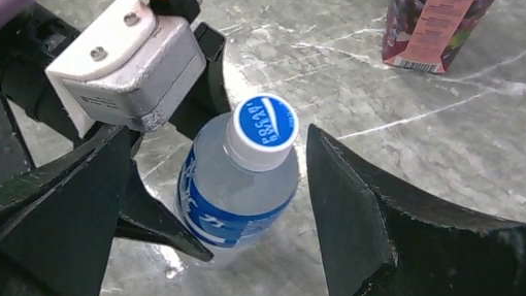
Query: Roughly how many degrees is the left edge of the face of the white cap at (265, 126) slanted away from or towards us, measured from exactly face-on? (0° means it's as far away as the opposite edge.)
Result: Towards by 15 degrees
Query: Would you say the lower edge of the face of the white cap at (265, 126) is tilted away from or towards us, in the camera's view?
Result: Towards
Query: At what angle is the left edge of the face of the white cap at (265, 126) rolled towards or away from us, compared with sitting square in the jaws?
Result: Towards by 10 degrees
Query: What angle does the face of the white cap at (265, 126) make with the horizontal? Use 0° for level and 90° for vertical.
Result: 20 degrees
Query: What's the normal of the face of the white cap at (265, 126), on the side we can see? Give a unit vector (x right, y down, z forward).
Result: (0.24, -0.32, -0.92)
